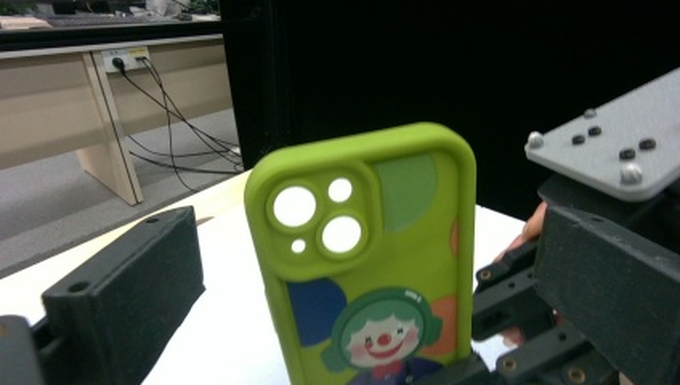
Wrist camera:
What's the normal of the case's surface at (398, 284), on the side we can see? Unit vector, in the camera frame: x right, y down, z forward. x=0.20, y=0.37, z=-0.91
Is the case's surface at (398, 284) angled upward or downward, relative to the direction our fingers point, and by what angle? 5° downward
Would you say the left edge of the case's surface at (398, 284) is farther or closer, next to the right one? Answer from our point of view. closer
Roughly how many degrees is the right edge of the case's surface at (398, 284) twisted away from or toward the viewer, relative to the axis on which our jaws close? 12° away from the viewer
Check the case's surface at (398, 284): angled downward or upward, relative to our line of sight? downward
